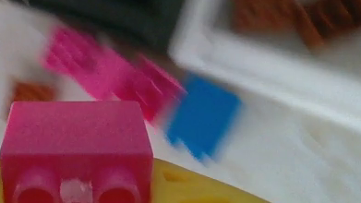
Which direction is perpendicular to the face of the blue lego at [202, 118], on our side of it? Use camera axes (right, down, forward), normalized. x=0.05, y=-0.05, z=-1.00
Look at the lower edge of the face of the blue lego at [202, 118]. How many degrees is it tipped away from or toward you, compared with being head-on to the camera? 0 degrees
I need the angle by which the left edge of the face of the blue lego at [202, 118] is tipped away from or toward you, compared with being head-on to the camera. 6 degrees toward me
